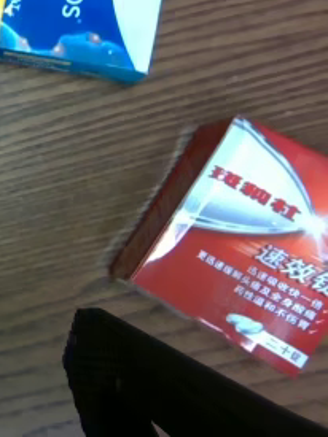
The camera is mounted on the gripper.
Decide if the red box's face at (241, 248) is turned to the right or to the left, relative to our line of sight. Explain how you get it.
Normal (right, down, forward): x=0.33, y=0.04, z=-0.94
Result: right

